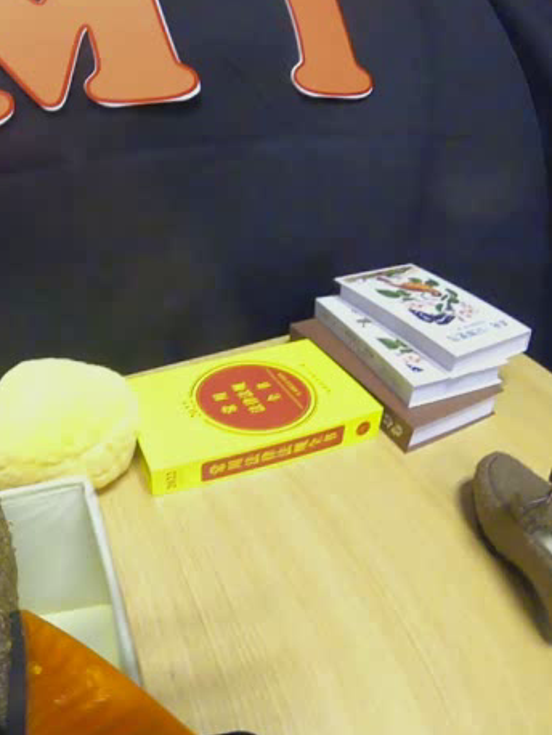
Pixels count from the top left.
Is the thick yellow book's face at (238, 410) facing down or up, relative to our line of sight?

Up

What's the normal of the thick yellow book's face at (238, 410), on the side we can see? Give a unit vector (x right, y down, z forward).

(0.05, -0.84, -0.54)

